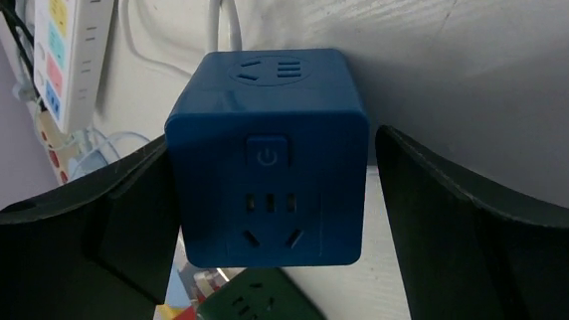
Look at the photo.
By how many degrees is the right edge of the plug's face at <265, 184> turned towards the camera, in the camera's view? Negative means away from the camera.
5
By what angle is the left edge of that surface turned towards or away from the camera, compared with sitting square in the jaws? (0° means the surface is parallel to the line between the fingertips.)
1° away
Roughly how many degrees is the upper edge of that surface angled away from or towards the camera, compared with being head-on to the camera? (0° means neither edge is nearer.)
35° towards
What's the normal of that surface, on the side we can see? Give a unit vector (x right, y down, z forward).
[-0.03, 0.52, -0.86]
